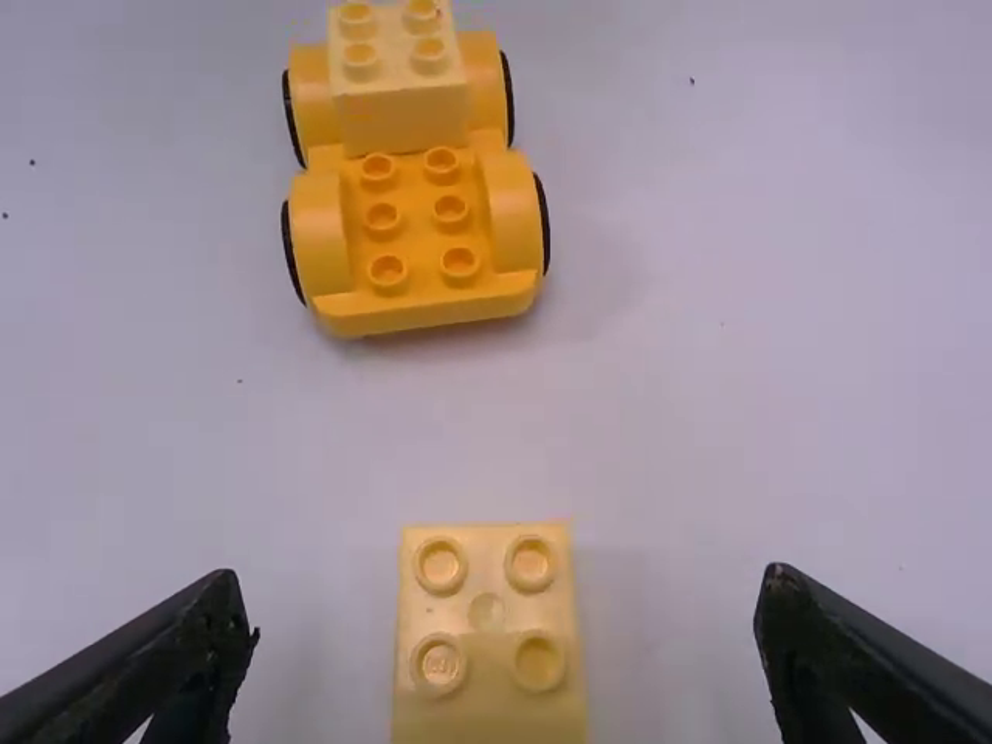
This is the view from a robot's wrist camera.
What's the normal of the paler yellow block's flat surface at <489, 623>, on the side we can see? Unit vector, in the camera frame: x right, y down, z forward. [0.00, -0.46, -0.89]
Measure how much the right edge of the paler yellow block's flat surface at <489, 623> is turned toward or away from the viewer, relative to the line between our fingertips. Away by 1°
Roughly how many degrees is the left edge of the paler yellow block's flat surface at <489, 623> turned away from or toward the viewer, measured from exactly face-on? Away by 1°
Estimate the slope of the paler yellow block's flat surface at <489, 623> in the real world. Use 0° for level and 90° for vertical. 2°
